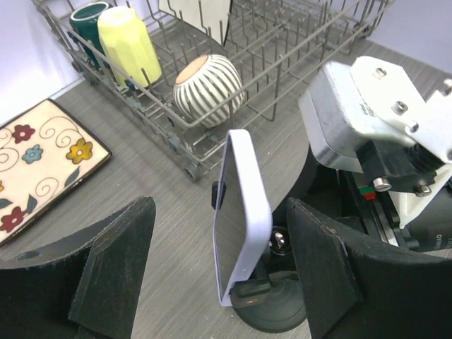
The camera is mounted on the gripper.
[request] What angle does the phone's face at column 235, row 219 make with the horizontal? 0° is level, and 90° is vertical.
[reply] 82 degrees
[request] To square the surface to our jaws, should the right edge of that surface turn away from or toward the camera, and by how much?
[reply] Turn it 82 degrees away from the camera
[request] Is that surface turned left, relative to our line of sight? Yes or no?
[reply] Yes
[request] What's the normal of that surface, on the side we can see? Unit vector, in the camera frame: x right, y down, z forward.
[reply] (-0.99, 0.03, -0.14)
